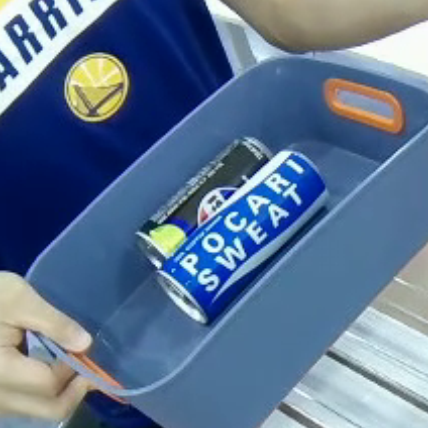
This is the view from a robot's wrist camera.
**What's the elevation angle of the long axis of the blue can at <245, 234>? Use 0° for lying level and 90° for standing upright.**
2°.

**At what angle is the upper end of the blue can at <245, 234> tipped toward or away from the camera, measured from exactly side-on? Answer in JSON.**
{"direction": "away", "degrees": 18}

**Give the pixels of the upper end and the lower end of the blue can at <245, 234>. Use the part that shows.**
<313, 163> and <180, 307>

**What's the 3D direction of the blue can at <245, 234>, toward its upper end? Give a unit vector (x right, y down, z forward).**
[0.66, -0.69, 0.30]

